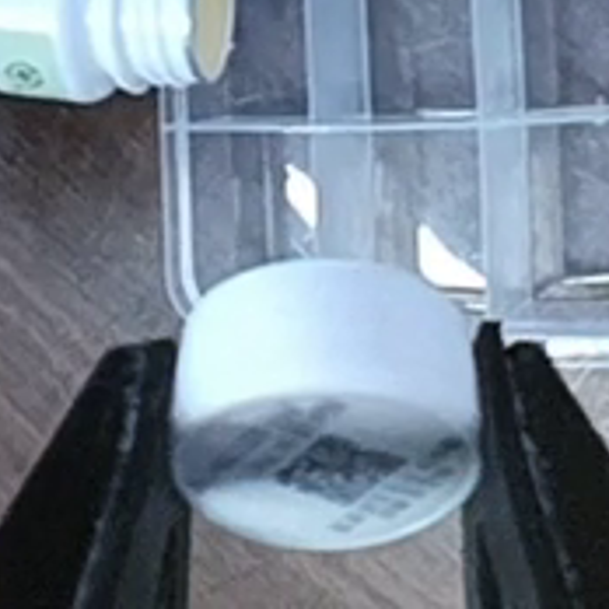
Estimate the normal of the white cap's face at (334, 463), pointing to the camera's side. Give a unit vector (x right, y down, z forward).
x=0.04, y=0.73, z=-0.68
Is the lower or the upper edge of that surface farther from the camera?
the lower edge
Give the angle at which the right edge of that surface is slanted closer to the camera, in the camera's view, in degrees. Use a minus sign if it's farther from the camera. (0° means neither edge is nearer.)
-5
